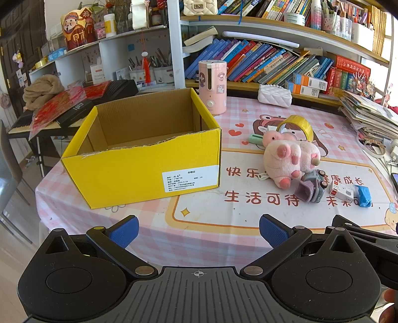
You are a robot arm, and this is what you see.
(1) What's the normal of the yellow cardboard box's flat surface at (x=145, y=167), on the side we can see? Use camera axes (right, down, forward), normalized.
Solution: x=0.23, y=0.61, z=-0.76
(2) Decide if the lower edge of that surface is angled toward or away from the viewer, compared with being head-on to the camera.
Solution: Away
